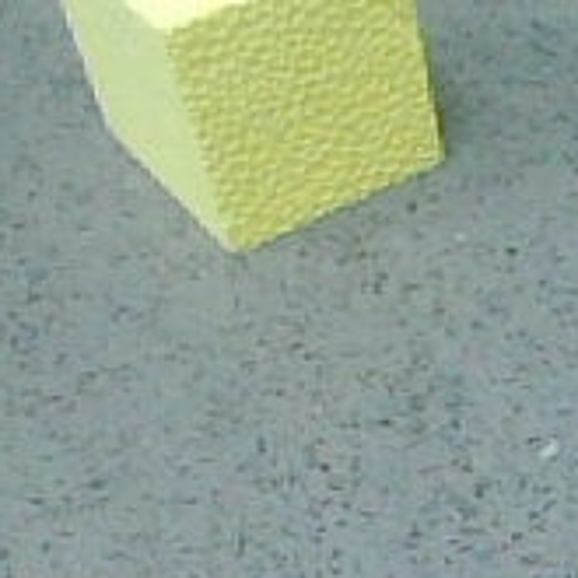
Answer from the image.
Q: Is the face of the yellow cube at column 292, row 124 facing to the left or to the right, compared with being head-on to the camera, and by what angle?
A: 32 degrees to the right
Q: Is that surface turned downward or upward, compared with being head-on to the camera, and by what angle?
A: 31 degrees downward
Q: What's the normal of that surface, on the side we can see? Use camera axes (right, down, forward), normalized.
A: (0.47, 0.50, -0.72)
